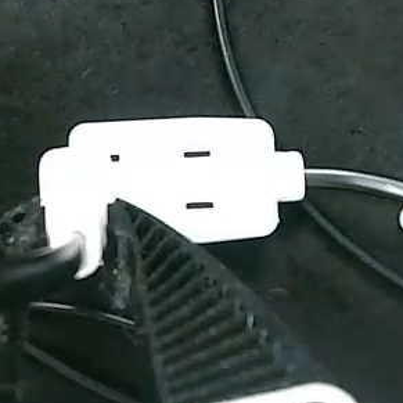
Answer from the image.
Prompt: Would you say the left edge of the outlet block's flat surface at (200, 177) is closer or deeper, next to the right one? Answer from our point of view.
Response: Closer

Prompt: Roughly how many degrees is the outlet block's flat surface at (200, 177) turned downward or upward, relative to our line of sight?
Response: Up by 3°

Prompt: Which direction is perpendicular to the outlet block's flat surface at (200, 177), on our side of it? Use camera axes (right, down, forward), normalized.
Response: [0.27, -0.01, -0.96]

